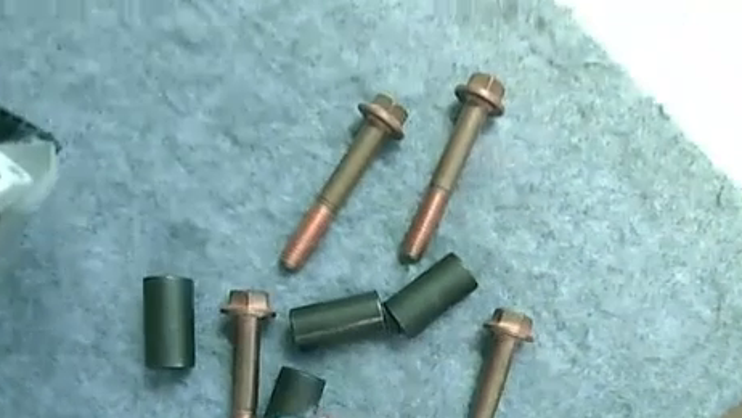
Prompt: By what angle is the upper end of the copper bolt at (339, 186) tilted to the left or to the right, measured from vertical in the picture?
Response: 33° to the right.

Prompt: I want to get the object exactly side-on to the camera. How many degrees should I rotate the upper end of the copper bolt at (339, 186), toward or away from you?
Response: Turn it 7° toward me.

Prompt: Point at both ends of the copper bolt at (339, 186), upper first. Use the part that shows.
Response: (395, 100) and (285, 268)

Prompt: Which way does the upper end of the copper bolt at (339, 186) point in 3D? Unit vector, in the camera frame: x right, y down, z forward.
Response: (0.56, -0.82, 0.11)

